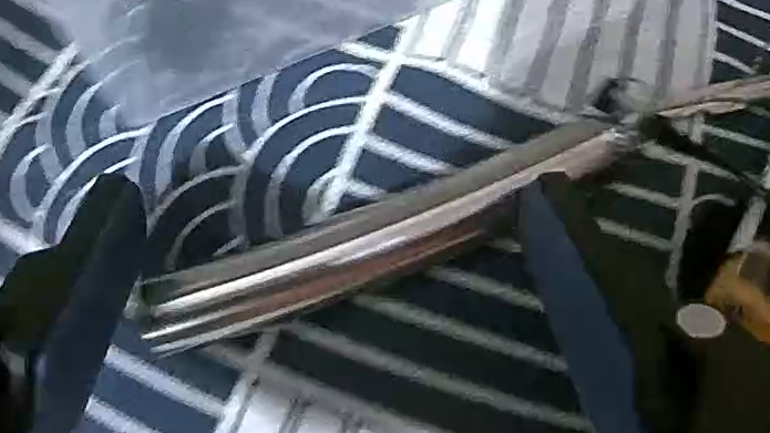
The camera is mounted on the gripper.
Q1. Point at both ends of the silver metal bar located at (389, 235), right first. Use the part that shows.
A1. (627, 118) and (142, 330)

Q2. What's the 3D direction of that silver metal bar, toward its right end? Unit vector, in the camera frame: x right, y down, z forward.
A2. x=0.89, y=-0.39, z=0.22

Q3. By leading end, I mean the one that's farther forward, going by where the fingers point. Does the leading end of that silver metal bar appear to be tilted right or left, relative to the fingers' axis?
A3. Right

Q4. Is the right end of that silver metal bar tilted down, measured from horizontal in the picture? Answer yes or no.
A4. No

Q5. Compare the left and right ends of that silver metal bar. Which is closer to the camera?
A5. Left

